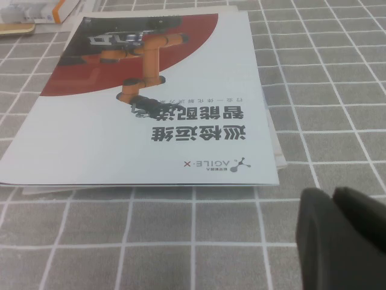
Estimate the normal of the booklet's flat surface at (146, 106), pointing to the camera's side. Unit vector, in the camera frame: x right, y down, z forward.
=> (-0.04, -0.72, -0.69)
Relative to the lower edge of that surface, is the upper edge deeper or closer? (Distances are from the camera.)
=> Deeper.
